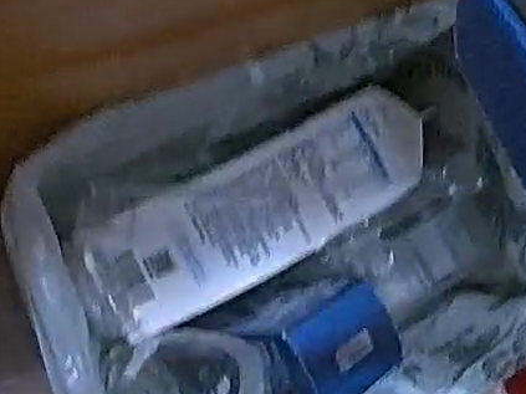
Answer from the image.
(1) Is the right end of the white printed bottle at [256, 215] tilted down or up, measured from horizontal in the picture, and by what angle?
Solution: 30 deg up
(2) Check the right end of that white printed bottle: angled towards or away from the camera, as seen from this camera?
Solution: away from the camera
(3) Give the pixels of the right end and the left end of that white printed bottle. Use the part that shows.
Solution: [415, 111] and [88, 303]
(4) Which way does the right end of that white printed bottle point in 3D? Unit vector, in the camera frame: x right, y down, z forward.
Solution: (0.80, -0.50, 0.33)
